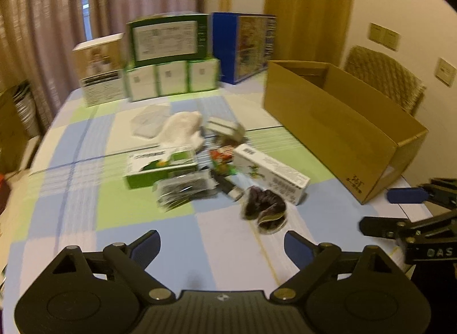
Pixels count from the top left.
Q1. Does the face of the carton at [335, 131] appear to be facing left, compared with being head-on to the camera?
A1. yes

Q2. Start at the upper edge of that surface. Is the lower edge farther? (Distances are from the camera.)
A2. yes

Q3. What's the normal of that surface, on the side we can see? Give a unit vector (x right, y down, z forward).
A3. (-0.90, 0.29, -0.32)

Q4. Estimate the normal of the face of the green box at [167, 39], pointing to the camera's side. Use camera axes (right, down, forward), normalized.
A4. (0.33, 0.66, -0.67)

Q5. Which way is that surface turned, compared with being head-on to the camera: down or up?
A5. down

